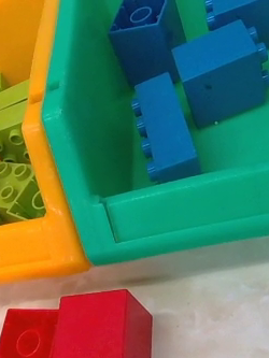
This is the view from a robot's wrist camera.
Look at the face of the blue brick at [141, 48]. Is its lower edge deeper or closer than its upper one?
deeper
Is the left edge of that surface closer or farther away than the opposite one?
farther away
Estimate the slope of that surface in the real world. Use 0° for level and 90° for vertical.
83 degrees
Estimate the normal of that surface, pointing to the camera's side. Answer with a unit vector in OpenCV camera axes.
(-0.20, 0.72, -0.66)
